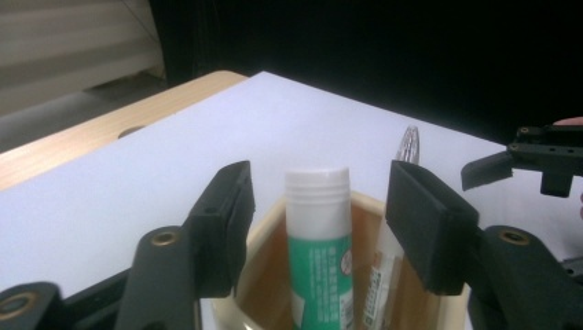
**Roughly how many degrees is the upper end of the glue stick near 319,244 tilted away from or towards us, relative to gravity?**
away by 37 deg

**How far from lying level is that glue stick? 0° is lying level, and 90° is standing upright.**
50 deg

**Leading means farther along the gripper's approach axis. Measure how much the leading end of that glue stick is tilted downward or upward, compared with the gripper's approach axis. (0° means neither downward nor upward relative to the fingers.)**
up by 70 deg

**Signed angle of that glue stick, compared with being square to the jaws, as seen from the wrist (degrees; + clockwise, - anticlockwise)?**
-3

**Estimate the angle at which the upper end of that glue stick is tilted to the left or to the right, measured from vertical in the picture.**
left by 3 deg

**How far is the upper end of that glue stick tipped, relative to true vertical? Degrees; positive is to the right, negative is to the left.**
-19

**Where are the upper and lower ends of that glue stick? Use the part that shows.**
316,169 and 323,329

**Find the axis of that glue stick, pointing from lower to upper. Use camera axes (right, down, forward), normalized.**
x=-0.04, y=-1.00, z=0.02

